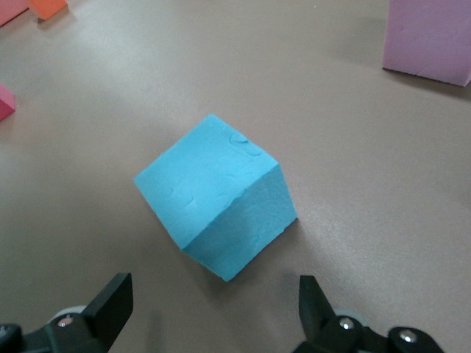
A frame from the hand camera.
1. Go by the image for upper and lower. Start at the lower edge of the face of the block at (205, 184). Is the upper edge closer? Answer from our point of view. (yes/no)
no
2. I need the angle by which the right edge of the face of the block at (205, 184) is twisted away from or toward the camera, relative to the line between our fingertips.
toward the camera by 18 deg
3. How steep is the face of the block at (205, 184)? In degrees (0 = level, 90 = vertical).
2 deg
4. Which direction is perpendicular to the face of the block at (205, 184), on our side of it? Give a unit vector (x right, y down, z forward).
(-0.31, -0.51, -0.80)
